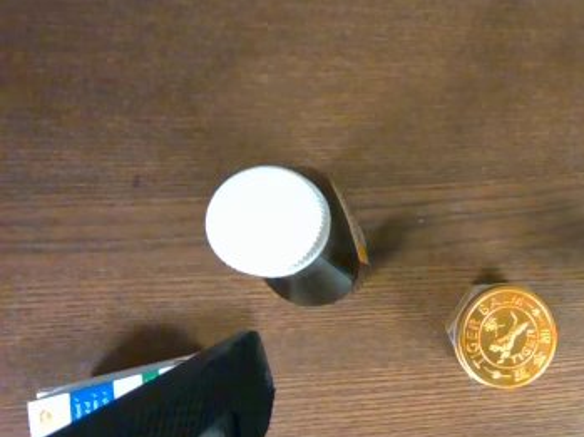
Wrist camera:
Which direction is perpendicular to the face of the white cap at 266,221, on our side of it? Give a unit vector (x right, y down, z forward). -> x=-0.15, y=-0.07, z=-0.99
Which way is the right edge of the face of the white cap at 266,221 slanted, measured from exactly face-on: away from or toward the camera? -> Toward the camera.
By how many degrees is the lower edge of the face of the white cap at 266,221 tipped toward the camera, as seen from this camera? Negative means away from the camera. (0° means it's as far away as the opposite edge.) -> 4
